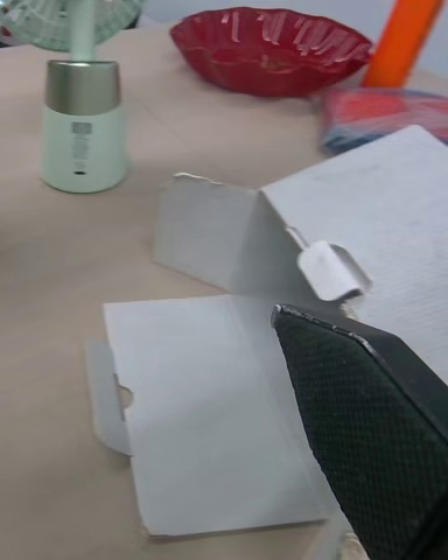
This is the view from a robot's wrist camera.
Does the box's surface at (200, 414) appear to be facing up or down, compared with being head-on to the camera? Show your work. Normal (right, down, forward): (0.19, -0.72, -0.66)
Result: Up
